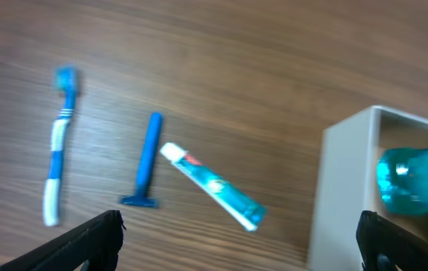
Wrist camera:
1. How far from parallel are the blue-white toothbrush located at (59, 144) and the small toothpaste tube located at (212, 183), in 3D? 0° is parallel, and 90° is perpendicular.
52 deg.
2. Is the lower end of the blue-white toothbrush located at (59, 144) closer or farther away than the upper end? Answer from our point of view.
Closer.
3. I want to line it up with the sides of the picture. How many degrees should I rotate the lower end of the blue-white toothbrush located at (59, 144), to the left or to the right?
Turn it 10 deg right.
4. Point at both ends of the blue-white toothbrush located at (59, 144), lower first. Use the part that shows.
(45, 226) and (72, 67)
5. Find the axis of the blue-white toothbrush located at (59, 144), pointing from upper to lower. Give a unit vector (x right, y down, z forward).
[-0.01, 0.97, -0.25]
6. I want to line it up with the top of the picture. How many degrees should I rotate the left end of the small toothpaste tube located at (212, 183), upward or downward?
Turn it 39 deg down.
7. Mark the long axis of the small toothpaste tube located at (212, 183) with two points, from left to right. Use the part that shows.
(164, 145) and (260, 223)
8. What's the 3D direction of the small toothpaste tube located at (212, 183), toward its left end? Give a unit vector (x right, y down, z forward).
[-0.77, -0.64, 0.00]
